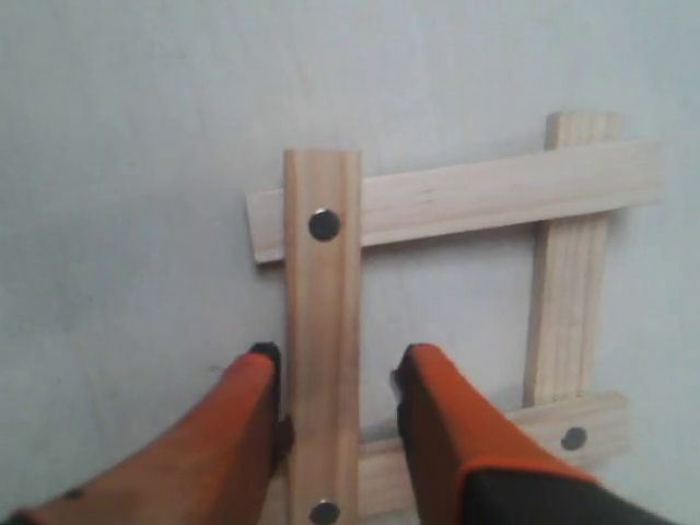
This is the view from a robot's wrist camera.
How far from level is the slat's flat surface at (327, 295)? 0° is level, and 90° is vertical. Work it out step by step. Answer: Normal (right, down, forward): [0.22, 0.18, -0.96]
Up: [0.26, 0.22, -0.94]
Result: 3°
